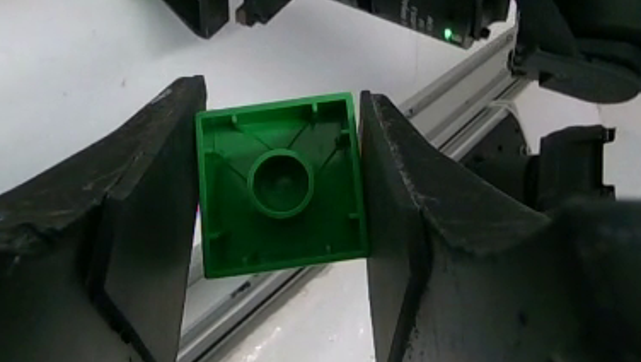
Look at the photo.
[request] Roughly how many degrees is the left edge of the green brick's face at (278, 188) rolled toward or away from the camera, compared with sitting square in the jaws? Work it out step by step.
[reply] Normal (right, down, forward): [0.03, -0.08, -1.00]
Line between the fingertips: [1.00, 0.01, 0.01]
Result: Toward by 1 degree
